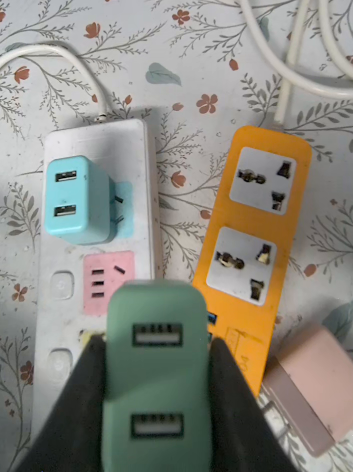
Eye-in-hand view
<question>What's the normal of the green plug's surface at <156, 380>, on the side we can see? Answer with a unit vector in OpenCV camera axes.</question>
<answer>(0.05, -0.07, -1.00)</answer>
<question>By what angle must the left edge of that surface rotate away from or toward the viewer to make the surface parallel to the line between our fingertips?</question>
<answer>0 deg.</answer>
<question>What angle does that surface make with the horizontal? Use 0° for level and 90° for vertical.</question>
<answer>12 deg.</answer>
